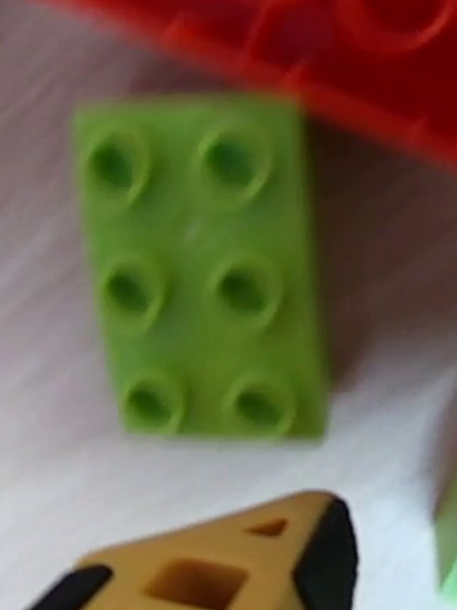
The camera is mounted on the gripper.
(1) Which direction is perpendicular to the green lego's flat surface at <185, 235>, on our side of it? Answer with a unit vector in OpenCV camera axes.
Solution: (-0.24, 0.36, -0.90)
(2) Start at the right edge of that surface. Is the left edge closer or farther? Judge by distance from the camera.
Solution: farther
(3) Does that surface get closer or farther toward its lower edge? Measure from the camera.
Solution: farther
